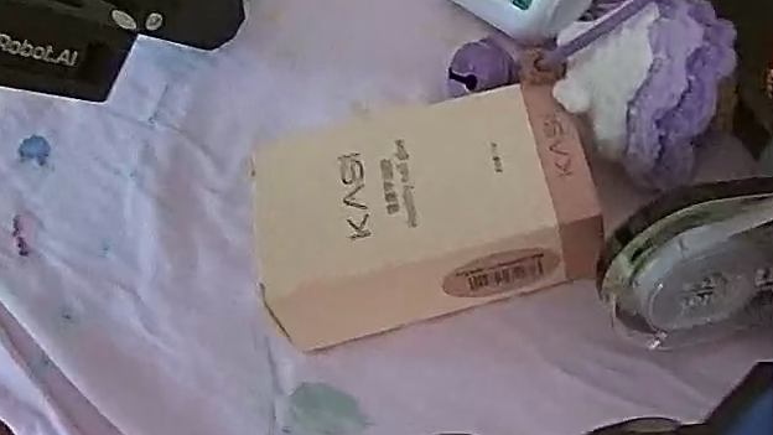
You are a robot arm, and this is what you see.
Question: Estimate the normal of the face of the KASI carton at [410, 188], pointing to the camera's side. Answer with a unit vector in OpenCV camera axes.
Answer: (-0.23, -0.52, -0.82)

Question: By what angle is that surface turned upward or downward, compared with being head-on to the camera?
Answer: Upward by 34°.

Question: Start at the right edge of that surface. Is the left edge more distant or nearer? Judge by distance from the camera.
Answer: More distant.

